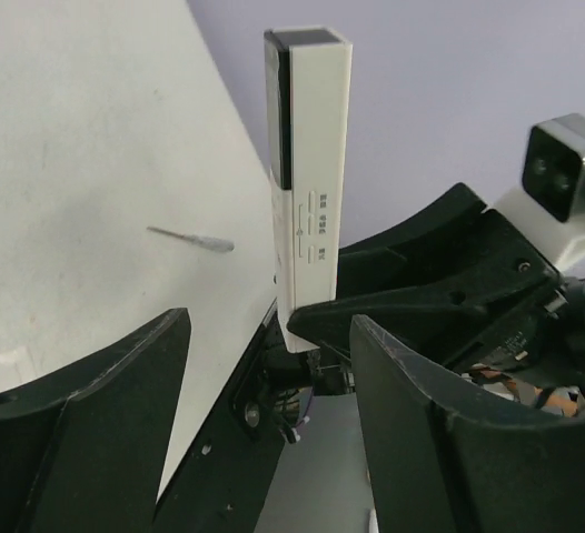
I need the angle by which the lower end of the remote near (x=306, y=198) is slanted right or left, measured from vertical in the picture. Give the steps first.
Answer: Ends: lower (x=304, y=352); upper (x=308, y=27)
Result: 1° left
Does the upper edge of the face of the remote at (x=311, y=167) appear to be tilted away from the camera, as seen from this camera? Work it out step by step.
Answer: Normal (right, down, forward): x=0.22, y=0.63, z=-0.74
Result: no
